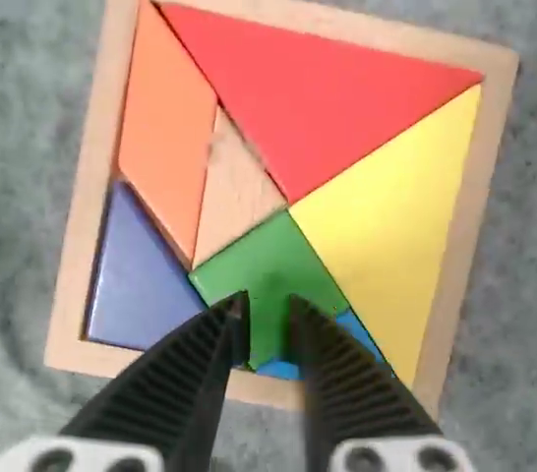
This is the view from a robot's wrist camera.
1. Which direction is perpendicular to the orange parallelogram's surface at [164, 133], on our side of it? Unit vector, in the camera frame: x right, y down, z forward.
x=-0.01, y=0.07, z=-1.00
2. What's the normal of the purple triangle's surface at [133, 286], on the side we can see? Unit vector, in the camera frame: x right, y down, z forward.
x=0.01, y=0.04, z=-1.00
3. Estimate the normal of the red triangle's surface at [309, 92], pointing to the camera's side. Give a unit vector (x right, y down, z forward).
x=0.00, y=0.05, z=-1.00
